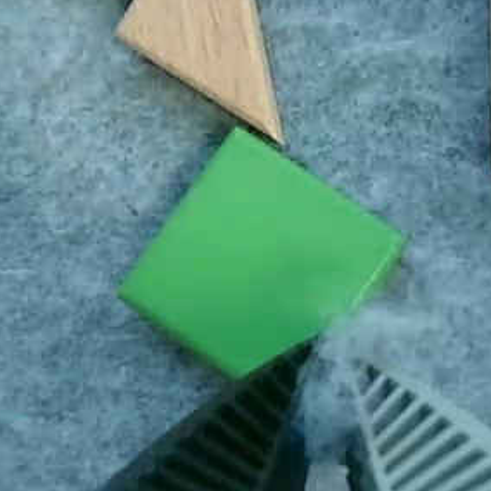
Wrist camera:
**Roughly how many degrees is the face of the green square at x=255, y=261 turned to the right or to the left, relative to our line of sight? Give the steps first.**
Normal (right, down, forward): x=-0.20, y=-0.10, z=-0.97
Result: Left by 11°

